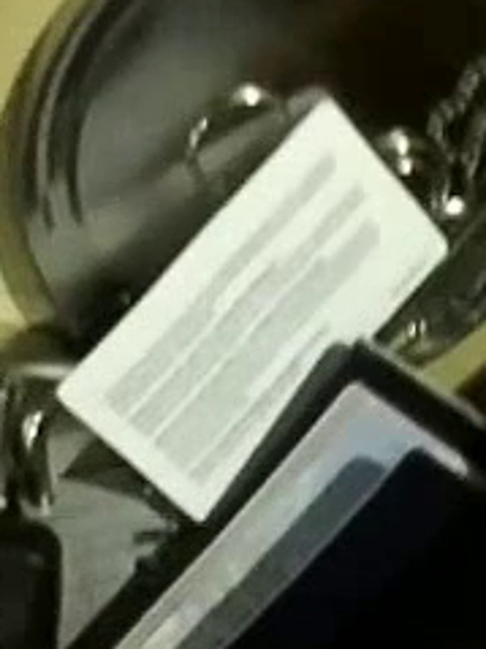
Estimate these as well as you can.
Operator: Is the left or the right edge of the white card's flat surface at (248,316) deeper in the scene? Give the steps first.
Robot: Normal (right, down, forward): x=0.45, y=0.36, z=-0.82
Result: Right.
